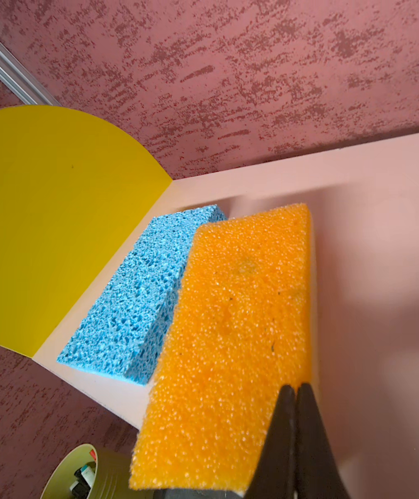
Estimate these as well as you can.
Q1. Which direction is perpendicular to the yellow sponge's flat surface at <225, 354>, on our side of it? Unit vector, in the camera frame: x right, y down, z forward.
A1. (-0.43, -0.65, -0.62)

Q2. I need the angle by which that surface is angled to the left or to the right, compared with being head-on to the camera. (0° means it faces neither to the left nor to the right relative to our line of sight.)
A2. To the left by 27°

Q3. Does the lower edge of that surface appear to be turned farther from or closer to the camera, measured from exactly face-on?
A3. Closer to the camera

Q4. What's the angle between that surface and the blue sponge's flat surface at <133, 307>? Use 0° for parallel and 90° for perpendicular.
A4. 10°

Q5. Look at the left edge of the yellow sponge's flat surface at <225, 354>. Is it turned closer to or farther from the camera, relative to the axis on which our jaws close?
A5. Farther from the camera

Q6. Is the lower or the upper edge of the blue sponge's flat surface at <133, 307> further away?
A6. The upper edge

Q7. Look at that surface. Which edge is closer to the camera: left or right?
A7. The right edge

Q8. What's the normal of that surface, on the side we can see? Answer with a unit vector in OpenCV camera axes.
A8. (-0.59, -0.61, -0.53)

